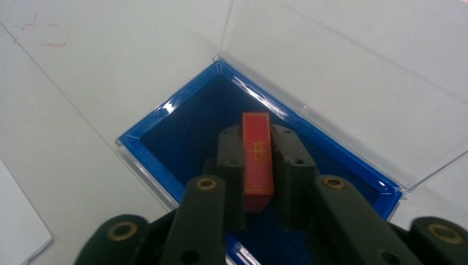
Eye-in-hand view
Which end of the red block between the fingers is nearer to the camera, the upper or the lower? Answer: The lower end
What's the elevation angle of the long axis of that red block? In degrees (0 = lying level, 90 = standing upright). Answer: 0°
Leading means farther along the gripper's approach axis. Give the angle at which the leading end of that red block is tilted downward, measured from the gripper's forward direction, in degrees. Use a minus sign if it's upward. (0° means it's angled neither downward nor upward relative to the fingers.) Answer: -45
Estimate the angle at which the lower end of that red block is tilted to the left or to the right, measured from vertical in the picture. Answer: 4° to the right
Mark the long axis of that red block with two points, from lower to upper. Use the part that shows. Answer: <261, 211> and <255, 112>
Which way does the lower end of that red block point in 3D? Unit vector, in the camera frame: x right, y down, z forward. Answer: x=0.01, y=0.89, z=-0.45
